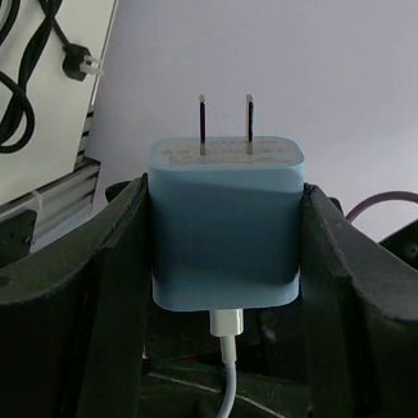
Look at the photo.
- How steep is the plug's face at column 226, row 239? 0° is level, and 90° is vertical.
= 75°
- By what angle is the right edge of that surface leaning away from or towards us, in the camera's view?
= 4° away
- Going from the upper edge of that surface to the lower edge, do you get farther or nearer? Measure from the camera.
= Farther
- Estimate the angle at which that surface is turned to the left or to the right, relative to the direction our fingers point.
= 7° right
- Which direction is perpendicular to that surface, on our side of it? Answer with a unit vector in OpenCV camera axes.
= [0.02, 0.47, -0.88]
